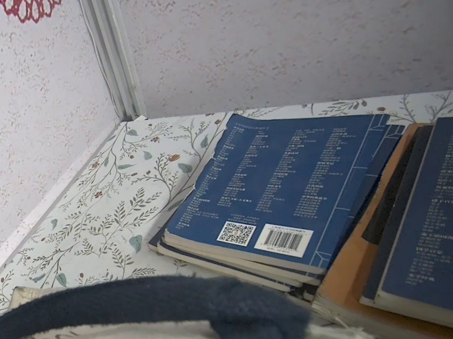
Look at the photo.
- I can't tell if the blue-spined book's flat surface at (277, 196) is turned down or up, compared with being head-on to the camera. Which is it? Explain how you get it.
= Normal (right, down, forward): (-0.12, -0.74, -0.66)
Result: Up.
